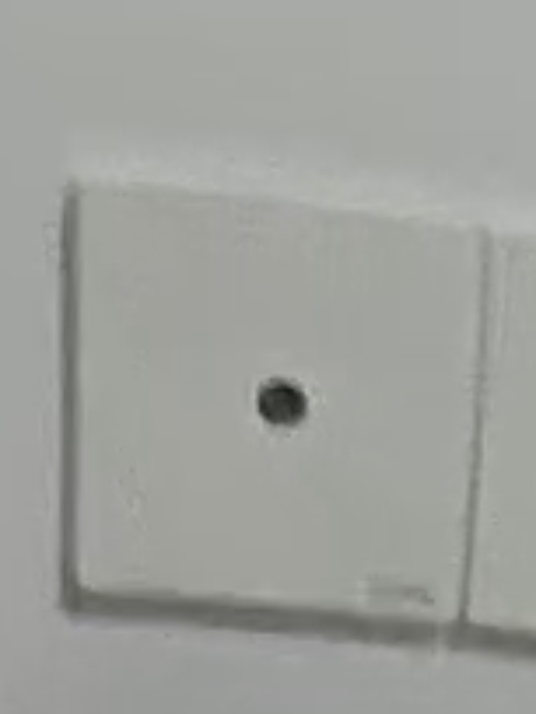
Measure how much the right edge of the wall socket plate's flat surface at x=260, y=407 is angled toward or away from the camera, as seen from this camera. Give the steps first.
Normal (right, down, forward): (0.27, 0.21, -0.94)
Result: 16 degrees away from the camera
